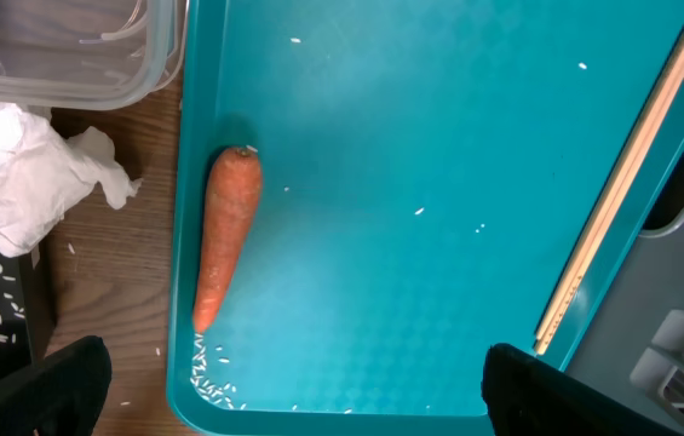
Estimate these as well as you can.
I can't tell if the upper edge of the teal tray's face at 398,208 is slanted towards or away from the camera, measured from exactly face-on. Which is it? towards
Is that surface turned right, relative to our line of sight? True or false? true
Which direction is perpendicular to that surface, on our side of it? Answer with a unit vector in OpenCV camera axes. (0.20, 0.39, -0.90)
